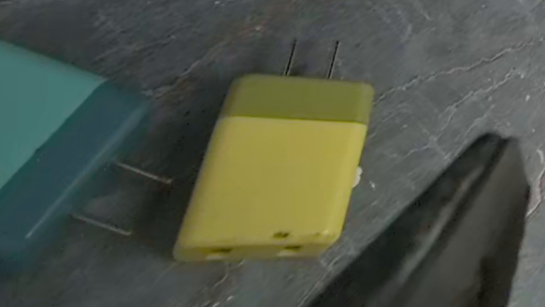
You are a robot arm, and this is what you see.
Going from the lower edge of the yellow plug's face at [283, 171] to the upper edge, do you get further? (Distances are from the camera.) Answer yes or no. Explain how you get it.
Normal (right, down, forward): (0.12, -0.19, -0.98)
Result: yes

